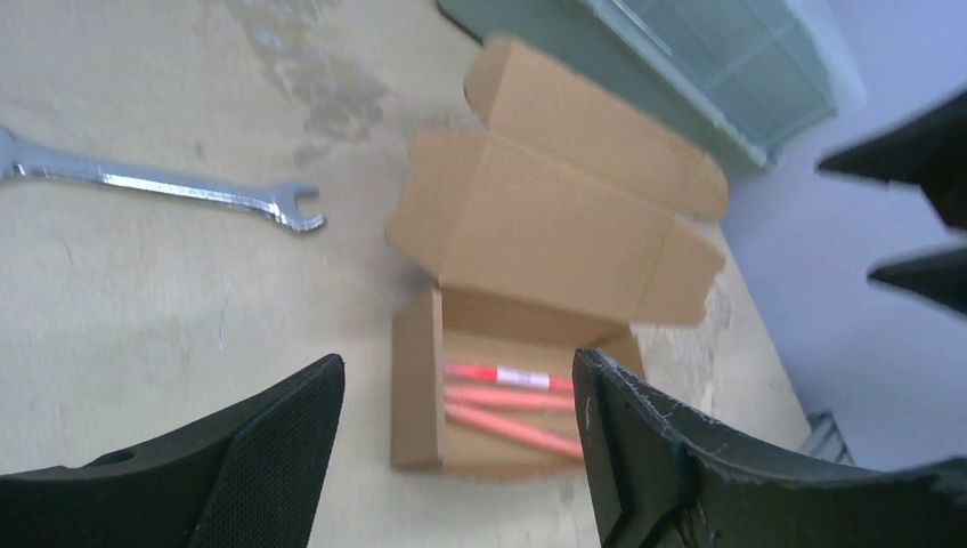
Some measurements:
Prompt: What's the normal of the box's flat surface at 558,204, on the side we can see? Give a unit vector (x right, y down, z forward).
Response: x=0.50, y=0.27, z=-0.82

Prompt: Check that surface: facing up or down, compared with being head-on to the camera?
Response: Down.

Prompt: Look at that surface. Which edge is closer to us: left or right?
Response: Left.

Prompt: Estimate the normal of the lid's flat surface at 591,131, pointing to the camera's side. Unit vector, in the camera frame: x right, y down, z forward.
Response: x=0.49, y=0.28, z=-0.83

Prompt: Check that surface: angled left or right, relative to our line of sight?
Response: Right.

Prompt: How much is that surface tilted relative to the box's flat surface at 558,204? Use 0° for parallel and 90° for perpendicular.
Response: 1°.

